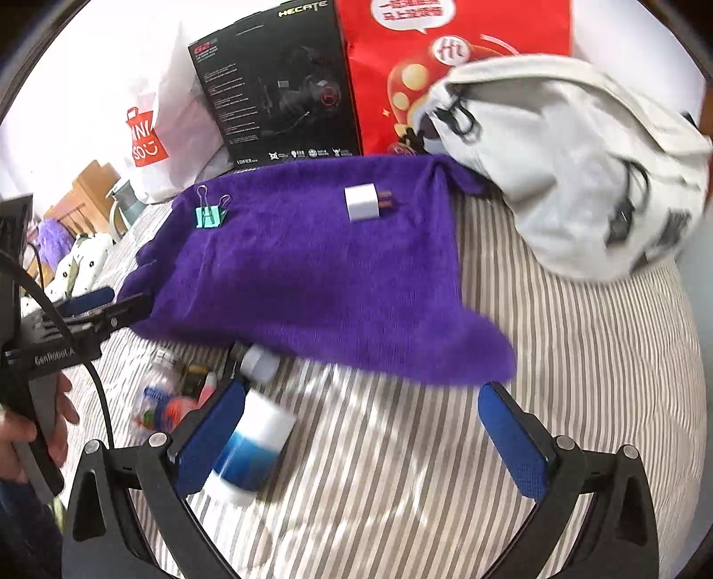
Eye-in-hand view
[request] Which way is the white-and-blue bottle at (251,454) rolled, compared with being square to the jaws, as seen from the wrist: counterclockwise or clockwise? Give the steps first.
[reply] Ends: upper (276,401); lower (228,505)
Axis, lower to upper (right, down, forward): [0.42, -0.83, 0.37]
Fingers: [0.02, -0.21, 0.98]
Result: CW.
